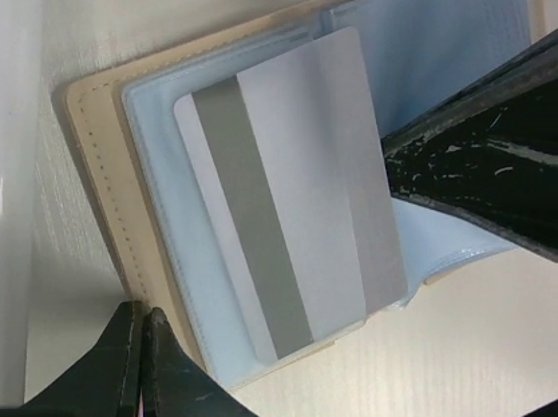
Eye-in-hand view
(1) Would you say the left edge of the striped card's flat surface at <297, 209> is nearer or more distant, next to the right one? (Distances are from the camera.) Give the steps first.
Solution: Normal (right, down, forward): [0.44, 0.22, -0.87]
Result: nearer
